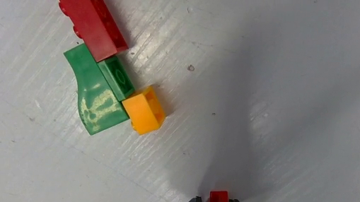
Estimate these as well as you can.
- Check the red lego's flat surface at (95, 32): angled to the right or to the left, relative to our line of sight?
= left
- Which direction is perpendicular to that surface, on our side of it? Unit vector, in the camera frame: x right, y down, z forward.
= (-0.13, 0.23, -0.96)
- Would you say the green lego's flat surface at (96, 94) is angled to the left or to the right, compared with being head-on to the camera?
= left
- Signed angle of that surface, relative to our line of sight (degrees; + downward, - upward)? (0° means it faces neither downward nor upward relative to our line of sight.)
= 14
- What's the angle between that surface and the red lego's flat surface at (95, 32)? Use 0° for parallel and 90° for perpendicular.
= 1°
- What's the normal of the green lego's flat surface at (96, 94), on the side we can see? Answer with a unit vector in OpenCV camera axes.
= (-0.12, 0.22, -0.97)
